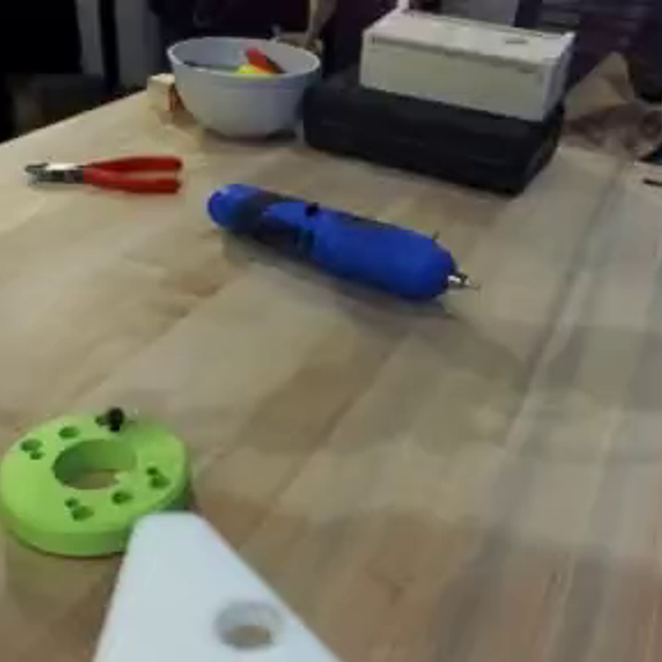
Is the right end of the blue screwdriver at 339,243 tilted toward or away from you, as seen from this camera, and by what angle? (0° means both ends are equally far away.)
toward me by 31 deg
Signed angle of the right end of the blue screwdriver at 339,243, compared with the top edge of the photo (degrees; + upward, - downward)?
-18
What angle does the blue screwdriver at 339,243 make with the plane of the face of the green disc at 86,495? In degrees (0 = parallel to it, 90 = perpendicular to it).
2 deg
